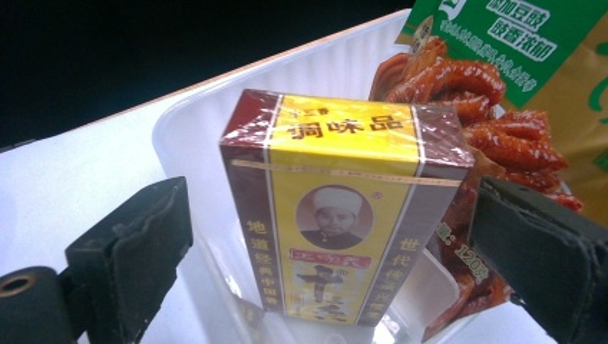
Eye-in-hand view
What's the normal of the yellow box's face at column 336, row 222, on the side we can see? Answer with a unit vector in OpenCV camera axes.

[-0.13, 0.74, -0.66]

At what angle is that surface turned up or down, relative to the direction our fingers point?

Down by 30°.

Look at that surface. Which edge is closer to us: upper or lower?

Upper.

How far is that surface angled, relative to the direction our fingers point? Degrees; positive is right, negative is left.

-9

